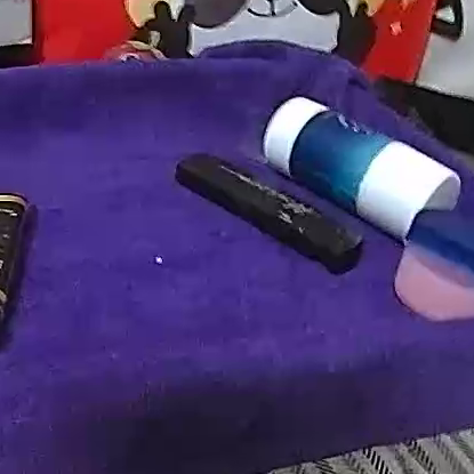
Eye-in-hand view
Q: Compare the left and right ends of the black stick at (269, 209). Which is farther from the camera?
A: Left
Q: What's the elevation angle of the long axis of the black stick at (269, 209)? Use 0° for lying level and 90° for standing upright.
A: 0 deg
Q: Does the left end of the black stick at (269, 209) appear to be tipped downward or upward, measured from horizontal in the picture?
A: Up
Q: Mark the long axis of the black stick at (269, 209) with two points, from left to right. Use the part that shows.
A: (178, 162) and (358, 260)
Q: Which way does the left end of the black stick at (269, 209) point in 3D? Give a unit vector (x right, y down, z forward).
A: (-0.74, -0.44, 0.51)
